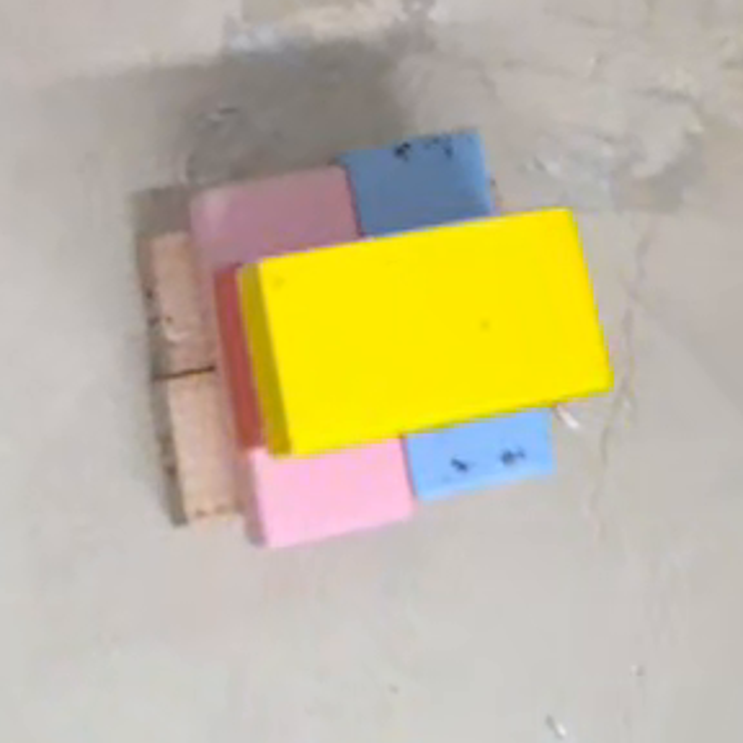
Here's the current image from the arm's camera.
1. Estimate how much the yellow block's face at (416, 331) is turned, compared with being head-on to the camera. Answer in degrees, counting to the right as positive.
21
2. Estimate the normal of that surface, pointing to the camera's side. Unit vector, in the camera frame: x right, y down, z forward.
[0.33, -0.08, -0.94]
